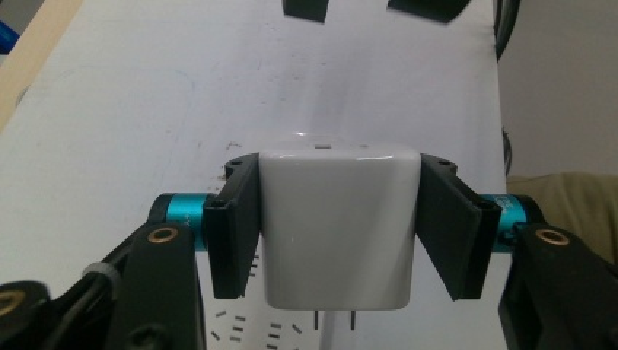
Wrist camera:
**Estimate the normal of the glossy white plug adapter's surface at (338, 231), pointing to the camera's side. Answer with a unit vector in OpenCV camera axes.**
x=-0.01, y=0.24, z=-0.97

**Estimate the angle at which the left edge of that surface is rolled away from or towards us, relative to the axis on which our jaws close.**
0 deg

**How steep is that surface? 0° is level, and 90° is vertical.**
37 deg

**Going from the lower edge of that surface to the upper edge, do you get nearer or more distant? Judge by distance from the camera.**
nearer

